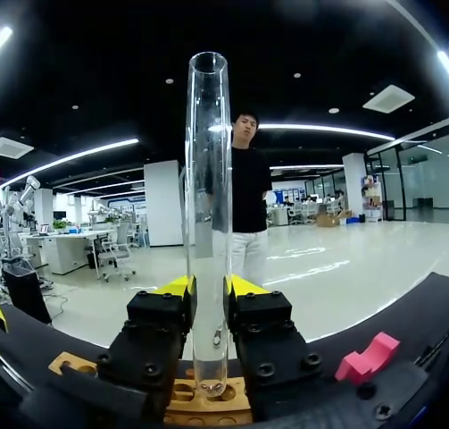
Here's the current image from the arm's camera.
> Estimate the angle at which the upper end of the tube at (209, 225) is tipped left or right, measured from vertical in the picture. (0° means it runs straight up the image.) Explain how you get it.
Ends: upper (208, 52); lower (214, 396)
Result: 1° left.
